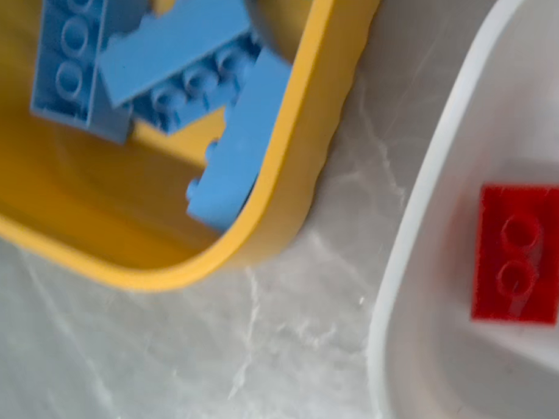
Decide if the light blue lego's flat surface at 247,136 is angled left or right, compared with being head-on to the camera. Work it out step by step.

Normal (right, down, forward): x=-0.41, y=-0.26, z=-0.88
Result: Left

